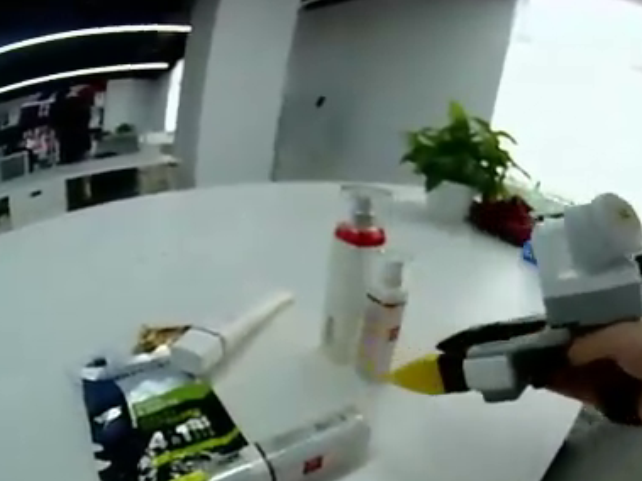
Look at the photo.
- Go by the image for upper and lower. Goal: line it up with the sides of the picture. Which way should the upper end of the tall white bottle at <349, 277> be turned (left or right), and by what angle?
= Turn it 11° left.
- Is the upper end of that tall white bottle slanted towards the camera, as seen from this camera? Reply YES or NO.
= YES
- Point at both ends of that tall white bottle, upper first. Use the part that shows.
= <366, 192> and <333, 362>
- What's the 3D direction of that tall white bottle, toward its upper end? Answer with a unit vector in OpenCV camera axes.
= x=0.15, y=-0.96, z=-0.24
